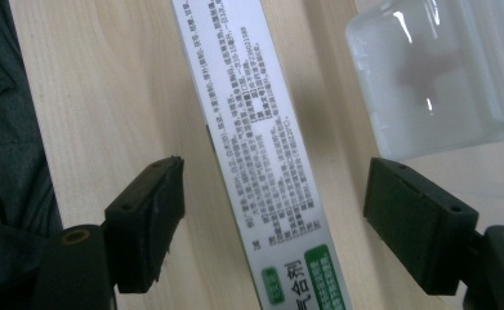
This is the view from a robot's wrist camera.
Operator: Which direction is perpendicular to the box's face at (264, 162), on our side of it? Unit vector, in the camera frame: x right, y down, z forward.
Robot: [0.10, 0.00, -0.99]
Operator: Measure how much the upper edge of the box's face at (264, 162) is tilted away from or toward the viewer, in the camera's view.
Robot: 1 deg toward the viewer.
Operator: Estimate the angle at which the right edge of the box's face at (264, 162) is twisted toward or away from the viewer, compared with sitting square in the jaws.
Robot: 5 deg away from the viewer.
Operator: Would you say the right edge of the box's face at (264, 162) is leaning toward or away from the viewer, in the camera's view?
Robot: Away from the viewer.
